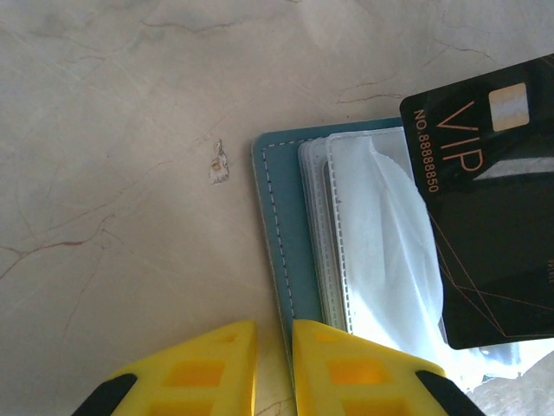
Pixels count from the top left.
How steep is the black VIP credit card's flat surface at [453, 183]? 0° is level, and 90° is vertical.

46°

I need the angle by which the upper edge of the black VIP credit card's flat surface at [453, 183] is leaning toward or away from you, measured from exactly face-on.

toward me by 8°

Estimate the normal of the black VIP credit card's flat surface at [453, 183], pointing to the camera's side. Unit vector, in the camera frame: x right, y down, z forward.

(-0.34, 0.19, -0.92)

